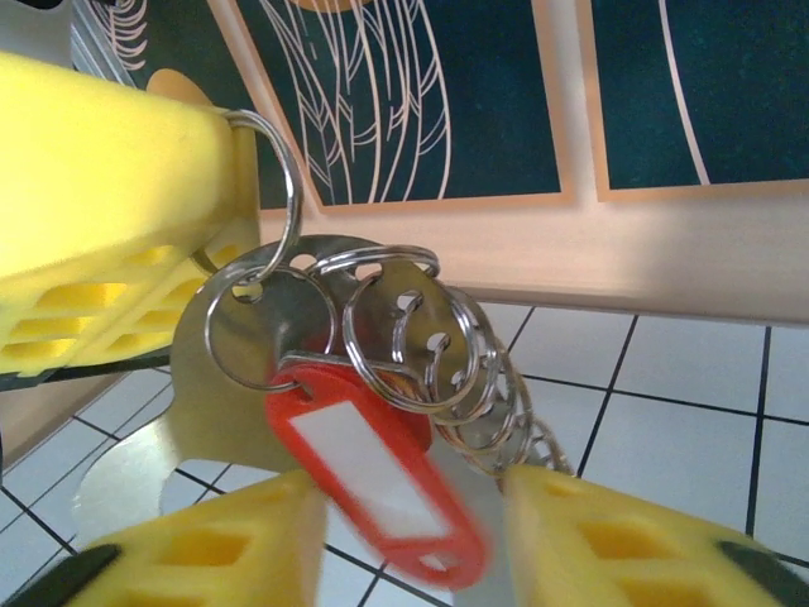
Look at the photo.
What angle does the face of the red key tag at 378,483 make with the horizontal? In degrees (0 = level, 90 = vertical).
76 degrees.

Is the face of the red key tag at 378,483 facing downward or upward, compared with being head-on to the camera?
Downward.

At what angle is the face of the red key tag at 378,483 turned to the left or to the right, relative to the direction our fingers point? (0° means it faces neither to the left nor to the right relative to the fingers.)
To the left by 3 degrees.

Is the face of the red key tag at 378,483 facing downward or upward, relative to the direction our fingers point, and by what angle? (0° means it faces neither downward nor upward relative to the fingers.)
Upward by 6 degrees.

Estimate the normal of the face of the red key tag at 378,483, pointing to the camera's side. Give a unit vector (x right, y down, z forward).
x=-0.06, y=0.34, z=-0.94

